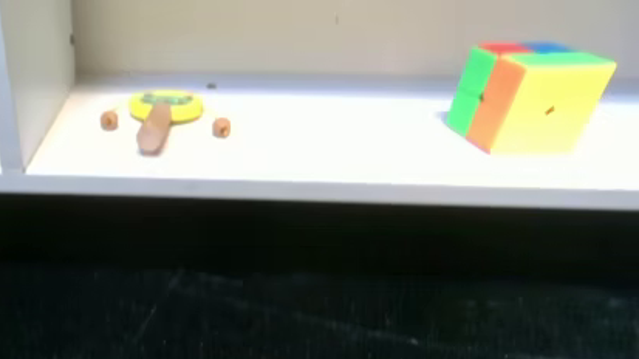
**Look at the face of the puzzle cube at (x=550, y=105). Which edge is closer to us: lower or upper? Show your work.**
Normal (right, down, forward): [0.28, 0.51, -0.81]
Result: The upper edge.

